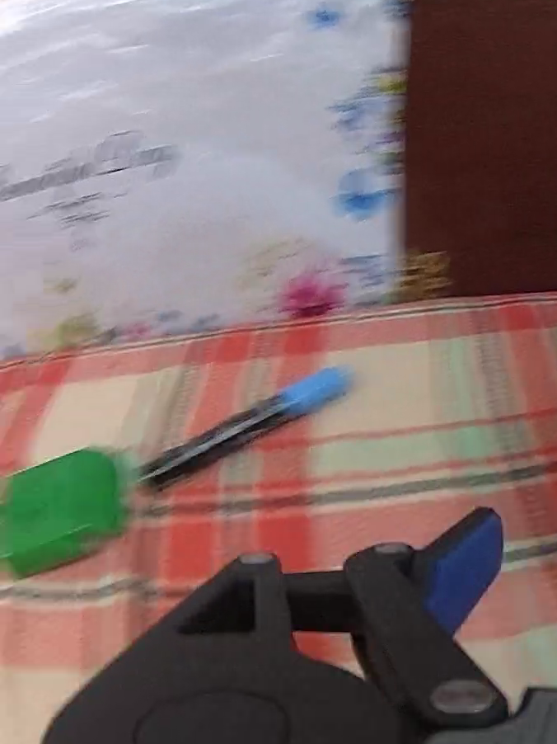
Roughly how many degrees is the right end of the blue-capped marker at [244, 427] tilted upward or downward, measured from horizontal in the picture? up by 28°
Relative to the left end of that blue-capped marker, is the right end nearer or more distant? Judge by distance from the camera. more distant
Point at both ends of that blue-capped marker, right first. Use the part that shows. [350, 374] and [141, 483]
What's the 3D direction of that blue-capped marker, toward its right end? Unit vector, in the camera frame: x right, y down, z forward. x=0.89, y=-0.40, z=0.23
